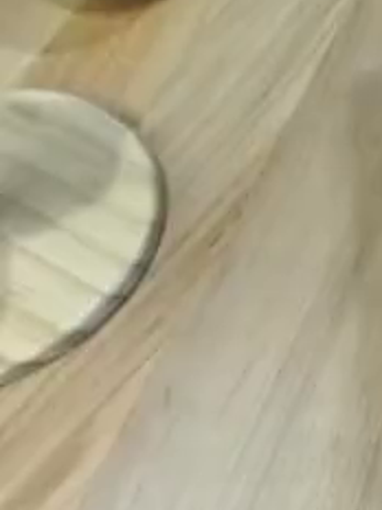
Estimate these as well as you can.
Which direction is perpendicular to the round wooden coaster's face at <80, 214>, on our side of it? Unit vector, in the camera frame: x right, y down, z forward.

x=-0.34, y=-0.42, z=-0.84

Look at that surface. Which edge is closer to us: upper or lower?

the lower edge

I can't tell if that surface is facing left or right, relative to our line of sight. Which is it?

left

